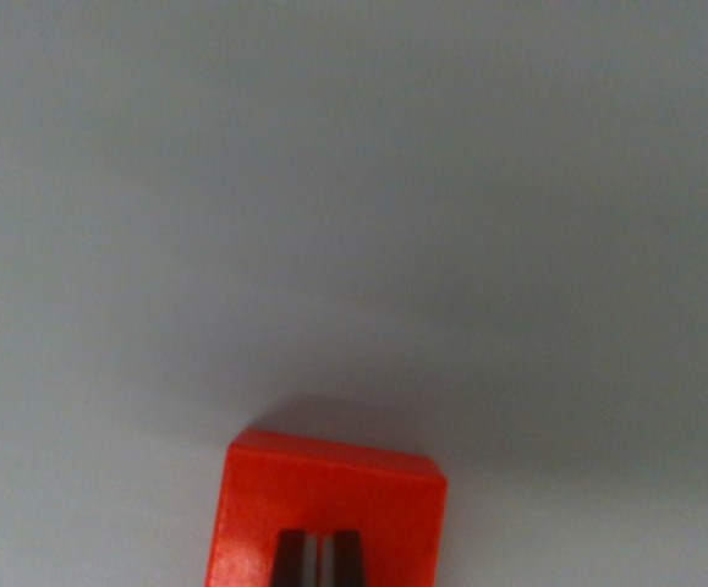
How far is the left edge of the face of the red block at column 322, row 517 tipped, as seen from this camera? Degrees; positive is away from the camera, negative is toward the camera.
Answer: 0
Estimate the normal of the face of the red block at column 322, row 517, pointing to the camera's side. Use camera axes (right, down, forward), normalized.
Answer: x=0.04, y=-0.04, z=-1.00
